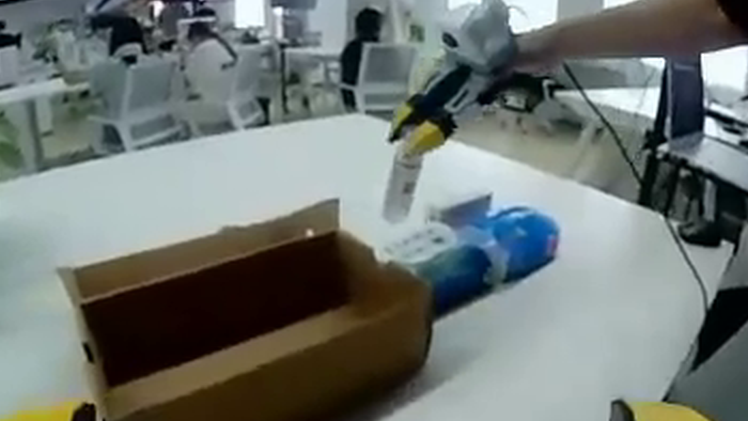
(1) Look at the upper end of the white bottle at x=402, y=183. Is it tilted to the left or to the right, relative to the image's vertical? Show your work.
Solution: Ends: upper x=411, y=144; lower x=393, y=222
Result: Right.
